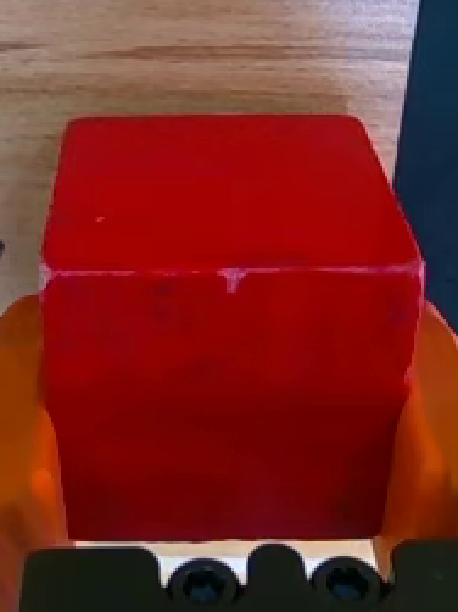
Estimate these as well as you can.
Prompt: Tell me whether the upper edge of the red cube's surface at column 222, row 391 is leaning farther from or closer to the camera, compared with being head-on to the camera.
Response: closer to the camera

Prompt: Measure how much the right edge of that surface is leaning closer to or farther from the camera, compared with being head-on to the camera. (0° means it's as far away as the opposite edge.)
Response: 5 degrees farther from the camera

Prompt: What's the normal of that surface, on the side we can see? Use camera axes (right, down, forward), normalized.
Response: (0.07, 0.58, -0.81)

